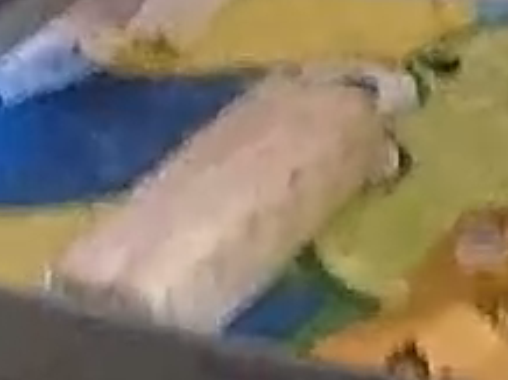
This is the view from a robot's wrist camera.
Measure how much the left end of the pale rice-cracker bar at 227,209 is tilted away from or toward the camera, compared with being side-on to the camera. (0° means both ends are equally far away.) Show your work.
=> Ends: left 82,327; right 374,92
Axis, right to left (right, down, forward): [-0.52, 0.41, -0.75]
Result: 49 degrees toward the camera
